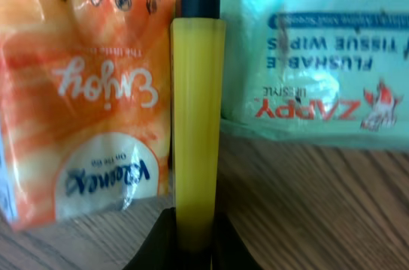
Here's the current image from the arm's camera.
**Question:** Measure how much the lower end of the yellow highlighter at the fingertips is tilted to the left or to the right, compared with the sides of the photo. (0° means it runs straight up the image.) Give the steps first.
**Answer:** Ends: lower (195, 253); upper (198, 0)
Result: 1° left

